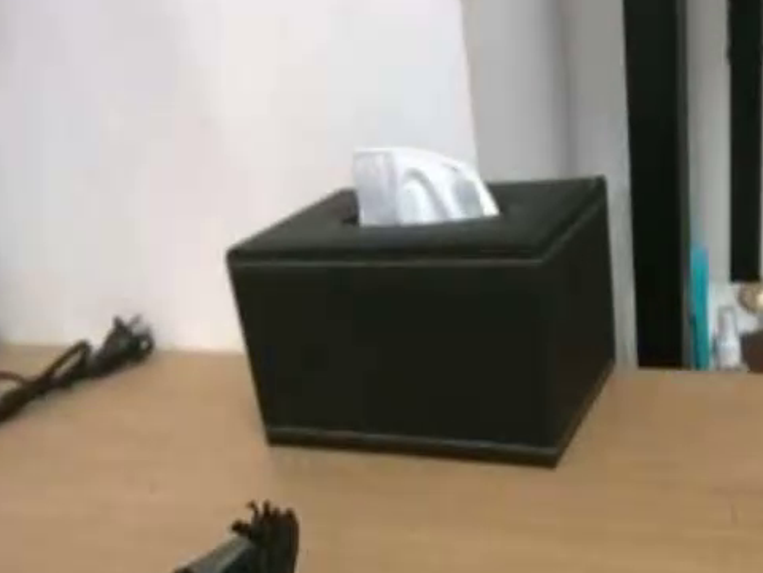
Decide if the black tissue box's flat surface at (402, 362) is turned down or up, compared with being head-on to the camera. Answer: Down.
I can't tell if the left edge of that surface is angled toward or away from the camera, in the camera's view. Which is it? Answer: Away.
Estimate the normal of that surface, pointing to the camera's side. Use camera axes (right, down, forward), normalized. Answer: x=-0.49, y=0.29, z=-0.82
